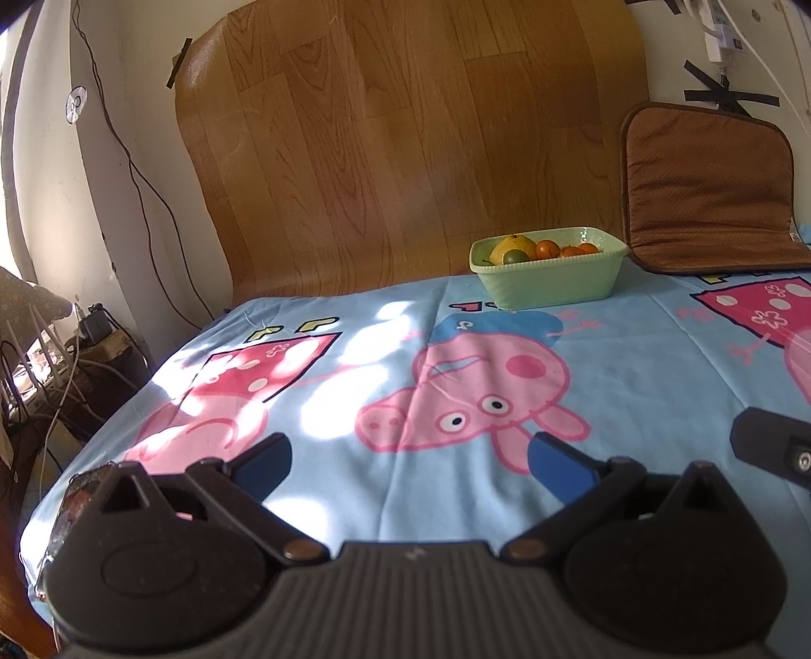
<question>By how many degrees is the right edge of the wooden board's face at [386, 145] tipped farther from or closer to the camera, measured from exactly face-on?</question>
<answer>15 deg closer to the camera.</answer>
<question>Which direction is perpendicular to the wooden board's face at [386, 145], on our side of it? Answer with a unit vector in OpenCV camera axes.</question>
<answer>[-0.21, 0.51, -0.84]</answer>
